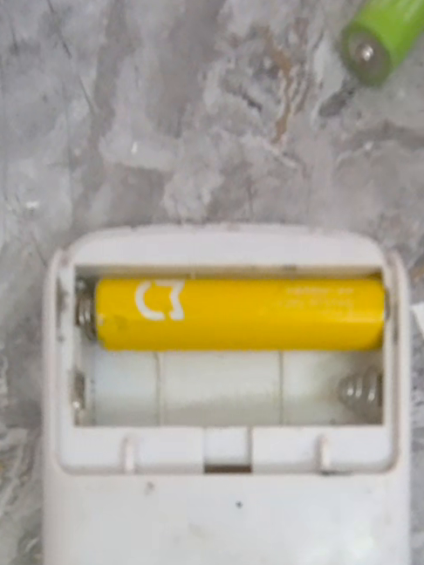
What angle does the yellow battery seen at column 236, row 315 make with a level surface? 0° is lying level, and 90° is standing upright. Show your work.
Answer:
Ends: right column 385, row 317; left column 89, row 314
Axis, left to right (right, down, forward): [1.00, 0.00, -0.03]
Up: [0.08, -0.28, -0.95]
Result: 6°
